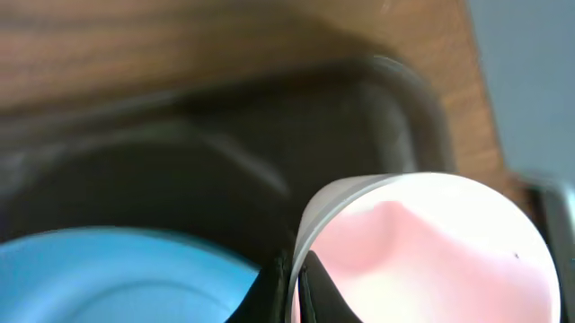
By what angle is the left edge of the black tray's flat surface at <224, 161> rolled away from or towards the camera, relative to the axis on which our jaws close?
Towards by 5°.
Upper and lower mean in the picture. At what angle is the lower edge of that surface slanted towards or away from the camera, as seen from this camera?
Away by 3°.
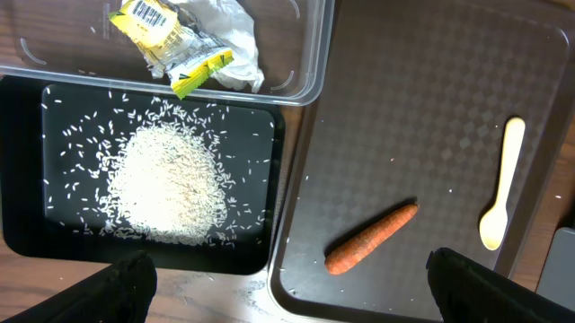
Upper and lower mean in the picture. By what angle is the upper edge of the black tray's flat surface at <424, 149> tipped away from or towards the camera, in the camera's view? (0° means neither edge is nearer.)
Towards by 9°.
